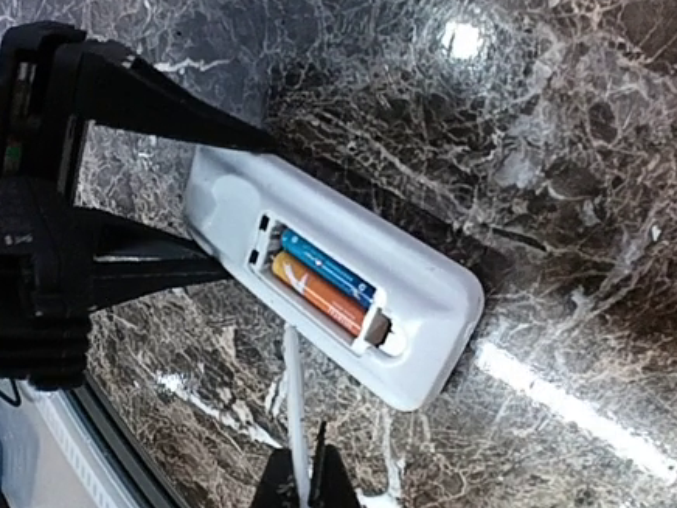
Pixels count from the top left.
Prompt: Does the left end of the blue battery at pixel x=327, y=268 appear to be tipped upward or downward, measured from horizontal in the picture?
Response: up

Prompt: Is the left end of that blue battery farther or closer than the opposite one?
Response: farther

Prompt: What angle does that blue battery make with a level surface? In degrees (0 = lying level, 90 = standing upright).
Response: 1 deg

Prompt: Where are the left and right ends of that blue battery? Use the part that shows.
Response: x=280, y=235 and x=373, y=300

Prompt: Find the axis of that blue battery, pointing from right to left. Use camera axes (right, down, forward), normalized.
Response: x=-0.71, y=-0.47, z=0.53

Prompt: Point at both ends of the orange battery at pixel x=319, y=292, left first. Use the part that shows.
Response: x=274, y=258 and x=364, y=326

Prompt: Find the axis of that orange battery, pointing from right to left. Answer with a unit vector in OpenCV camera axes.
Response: x=-0.70, y=-0.47, z=0.53

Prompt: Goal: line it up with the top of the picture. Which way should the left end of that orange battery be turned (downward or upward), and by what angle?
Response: turn it 37 deg down

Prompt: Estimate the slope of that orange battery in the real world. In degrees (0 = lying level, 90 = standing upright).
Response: 1 deg

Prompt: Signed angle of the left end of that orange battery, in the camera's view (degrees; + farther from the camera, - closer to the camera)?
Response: 32

